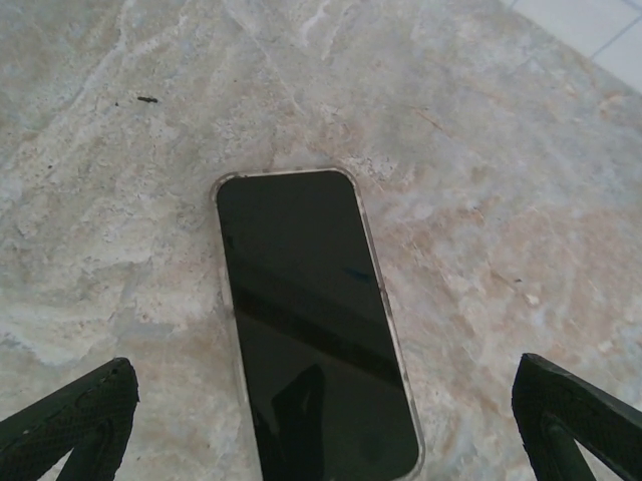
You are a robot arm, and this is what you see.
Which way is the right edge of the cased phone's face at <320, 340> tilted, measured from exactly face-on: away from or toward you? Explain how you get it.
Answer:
Normal (right, down, forward): [0.26, -0.29, -0.92]
Result: away from me
